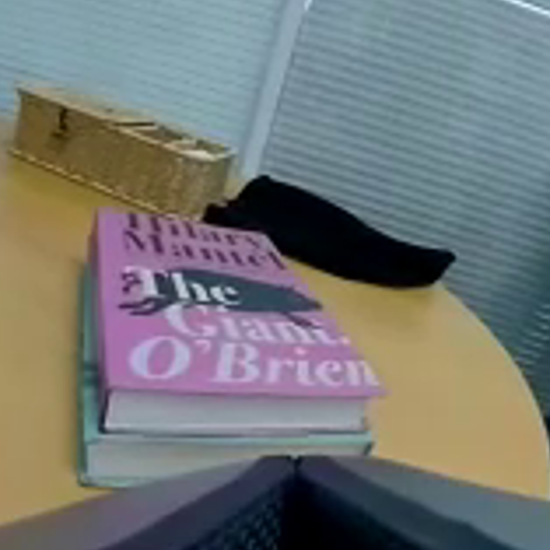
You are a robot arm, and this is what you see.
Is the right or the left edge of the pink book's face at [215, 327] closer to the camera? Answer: left
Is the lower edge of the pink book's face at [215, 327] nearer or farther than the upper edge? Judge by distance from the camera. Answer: nearer
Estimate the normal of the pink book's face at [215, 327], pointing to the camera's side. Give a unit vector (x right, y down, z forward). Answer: (0.29, -0.88, -0.39)
